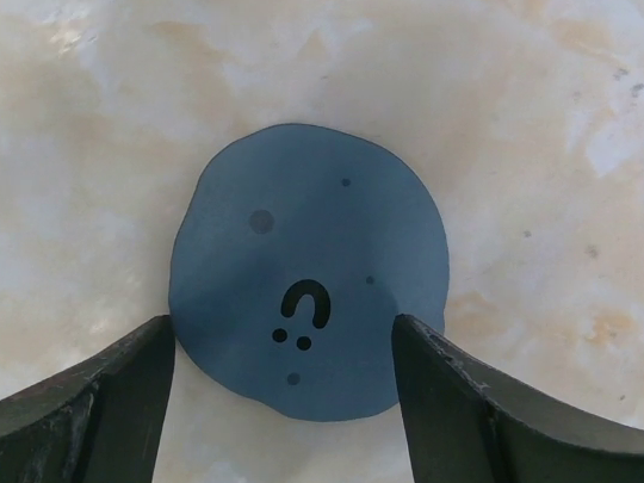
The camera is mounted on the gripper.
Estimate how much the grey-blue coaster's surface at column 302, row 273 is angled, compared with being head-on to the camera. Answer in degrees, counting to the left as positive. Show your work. Normal (right, down, forward): [0.12, 0.09, -0.99]
Result: -5
